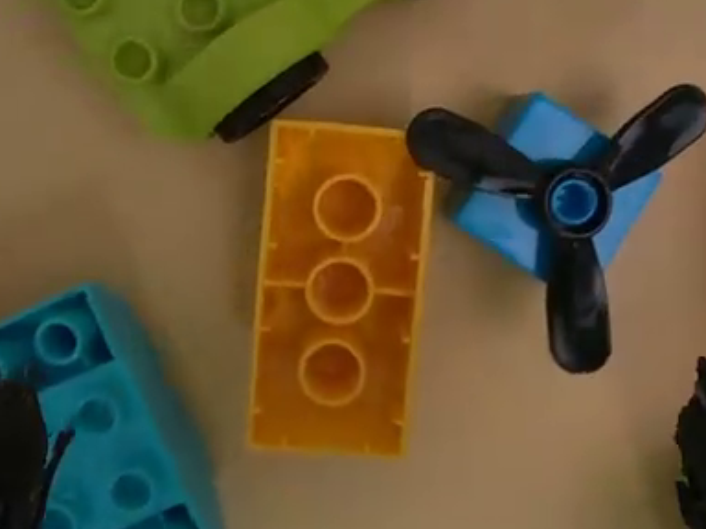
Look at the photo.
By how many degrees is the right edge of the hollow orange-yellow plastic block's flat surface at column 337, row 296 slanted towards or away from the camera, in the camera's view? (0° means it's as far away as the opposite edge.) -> towards the camera by 1 deg
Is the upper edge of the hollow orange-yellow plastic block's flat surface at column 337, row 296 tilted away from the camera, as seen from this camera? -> no
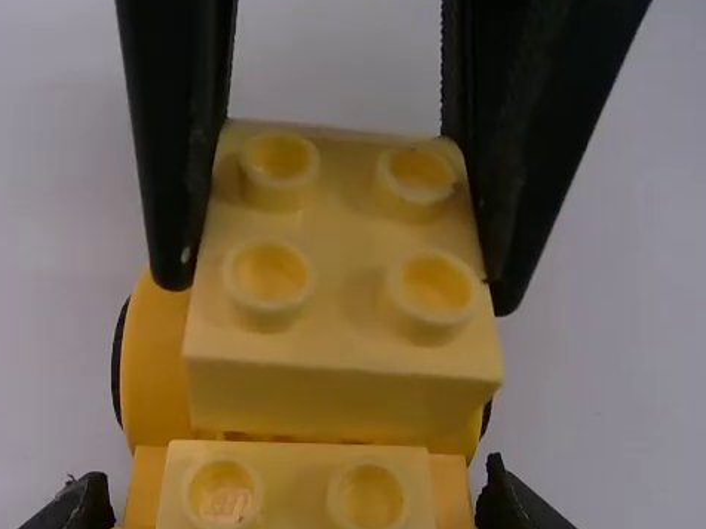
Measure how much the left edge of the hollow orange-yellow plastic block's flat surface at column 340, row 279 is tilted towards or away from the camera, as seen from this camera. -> towards the camera by 9 deg
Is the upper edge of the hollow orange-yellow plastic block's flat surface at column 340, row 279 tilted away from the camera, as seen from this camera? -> yes
